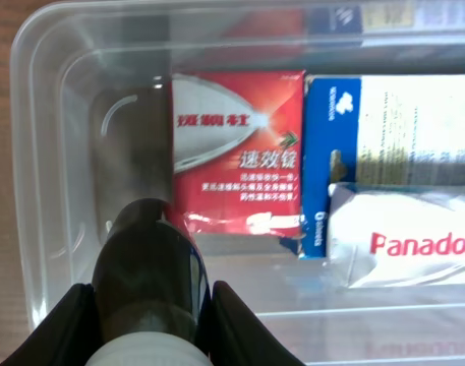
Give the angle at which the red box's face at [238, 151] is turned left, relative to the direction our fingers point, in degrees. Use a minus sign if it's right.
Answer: -1
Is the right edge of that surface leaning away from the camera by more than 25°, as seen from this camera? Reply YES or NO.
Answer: NO
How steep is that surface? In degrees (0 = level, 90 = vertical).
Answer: 1°
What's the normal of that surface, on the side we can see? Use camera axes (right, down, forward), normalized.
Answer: [0.27, 0.11, -0.96]
